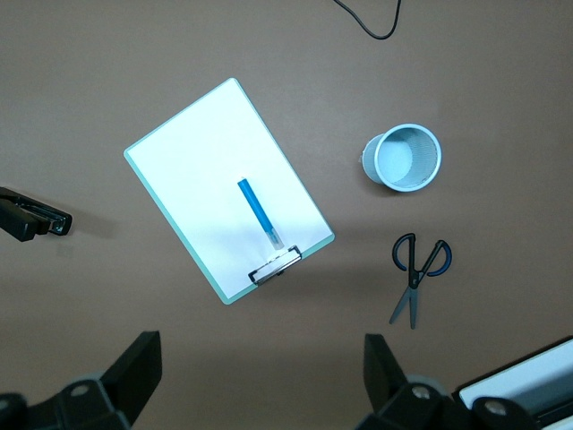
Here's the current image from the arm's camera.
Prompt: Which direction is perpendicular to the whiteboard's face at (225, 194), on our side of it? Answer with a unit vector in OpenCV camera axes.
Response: (-0.04, 0.11, -0.99)

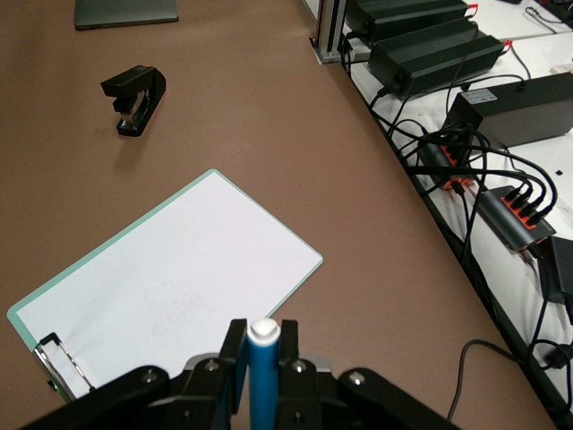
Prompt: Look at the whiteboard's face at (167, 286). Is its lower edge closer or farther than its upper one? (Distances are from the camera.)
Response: Closer

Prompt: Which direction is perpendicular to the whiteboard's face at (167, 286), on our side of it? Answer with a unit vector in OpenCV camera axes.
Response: (0.05, -0.57, -0.82)

